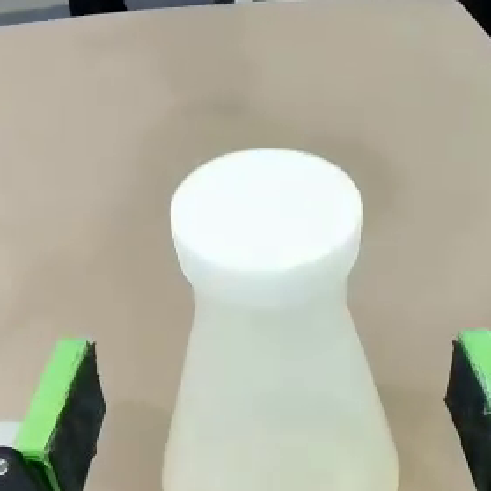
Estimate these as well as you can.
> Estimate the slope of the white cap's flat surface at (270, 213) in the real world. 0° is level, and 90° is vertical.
1°
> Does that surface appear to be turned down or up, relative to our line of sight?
up
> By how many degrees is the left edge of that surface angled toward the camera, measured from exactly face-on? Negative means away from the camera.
-4
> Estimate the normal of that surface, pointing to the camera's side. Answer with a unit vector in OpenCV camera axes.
x=-0.07, y=-0.73, z=-0.68
